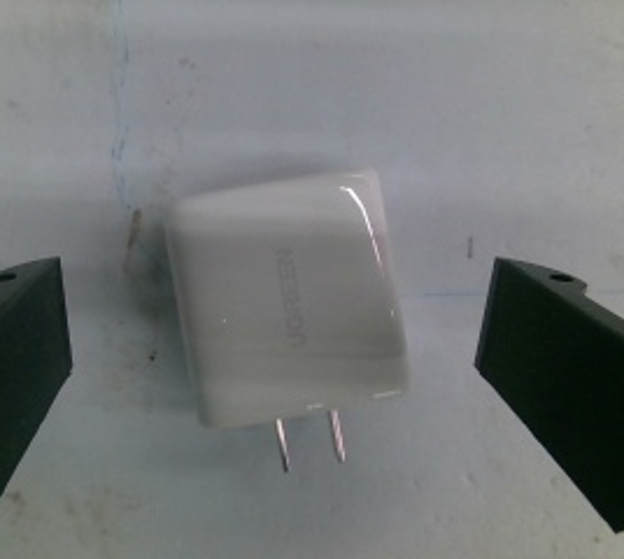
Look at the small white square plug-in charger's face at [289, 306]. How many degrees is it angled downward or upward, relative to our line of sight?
down by 6 degrees
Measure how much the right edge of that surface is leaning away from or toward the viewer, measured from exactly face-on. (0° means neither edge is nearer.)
away by 8 degrees
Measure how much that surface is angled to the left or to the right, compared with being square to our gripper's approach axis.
right by 1 degree
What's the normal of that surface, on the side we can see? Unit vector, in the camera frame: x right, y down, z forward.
[0.18, 0.04, -0.98]
